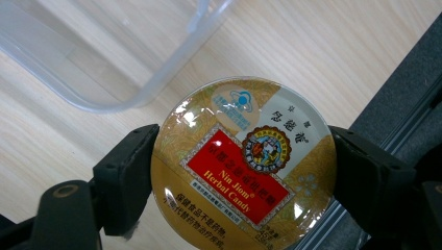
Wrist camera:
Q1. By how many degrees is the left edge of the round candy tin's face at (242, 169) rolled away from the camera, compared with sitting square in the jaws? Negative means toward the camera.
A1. -2

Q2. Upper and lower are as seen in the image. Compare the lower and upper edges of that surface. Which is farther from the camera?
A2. lower

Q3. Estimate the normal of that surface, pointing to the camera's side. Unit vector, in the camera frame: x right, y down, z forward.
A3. [0.03, 0.10, -0.99]

